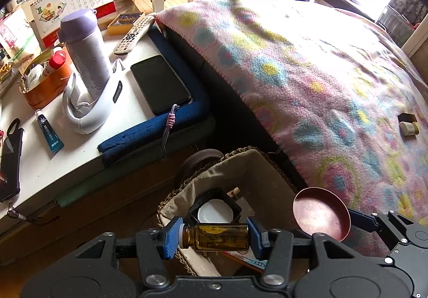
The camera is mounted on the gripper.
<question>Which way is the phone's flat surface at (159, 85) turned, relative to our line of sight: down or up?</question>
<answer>Up.</answer>
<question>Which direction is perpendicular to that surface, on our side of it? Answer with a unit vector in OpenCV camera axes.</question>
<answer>(0.13, -0.45, -0.88)</answer>
